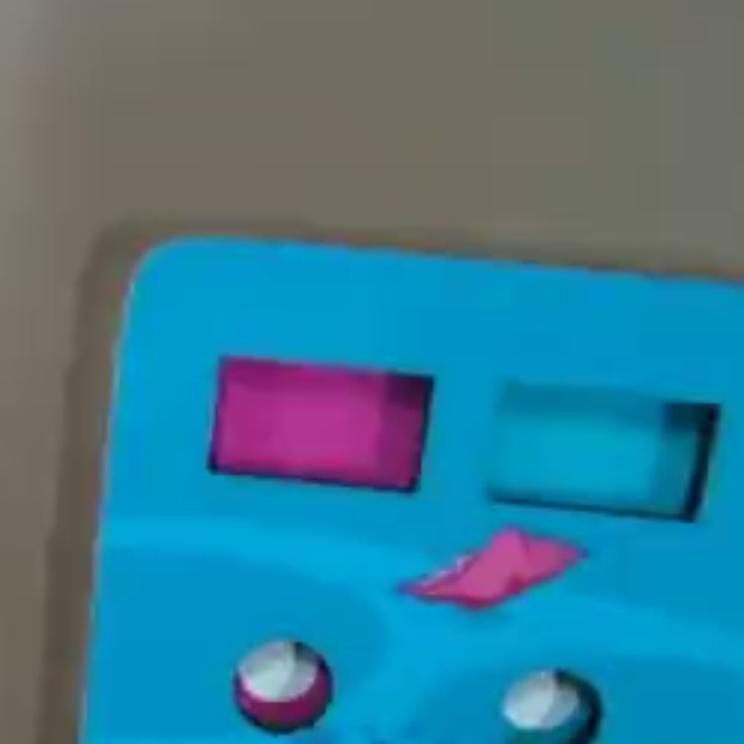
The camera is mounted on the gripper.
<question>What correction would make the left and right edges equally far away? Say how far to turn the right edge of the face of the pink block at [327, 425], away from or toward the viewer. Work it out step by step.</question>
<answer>Normal (right, down, forward): x=0.20, y=0.10, z=-0.98
Result: turn it 9 deg toward the viewer</answer>
